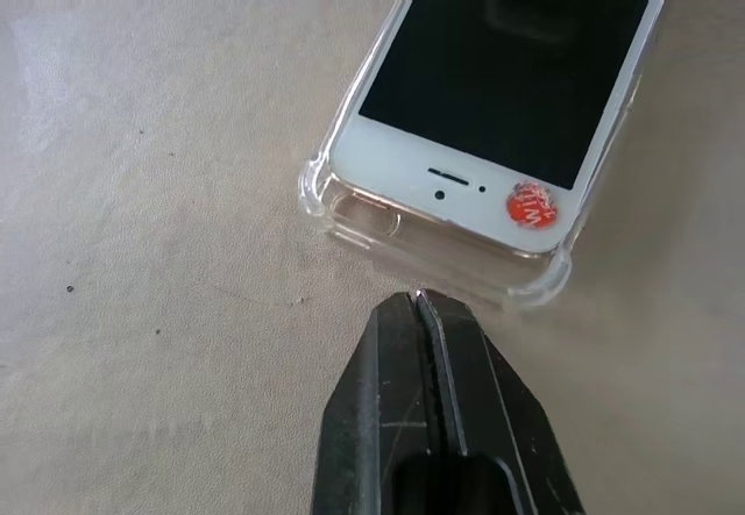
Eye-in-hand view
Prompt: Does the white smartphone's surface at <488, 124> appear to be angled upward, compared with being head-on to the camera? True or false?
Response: true

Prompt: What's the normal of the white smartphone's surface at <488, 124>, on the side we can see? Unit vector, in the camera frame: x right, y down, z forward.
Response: (-0.15, -0.28, -0.95)

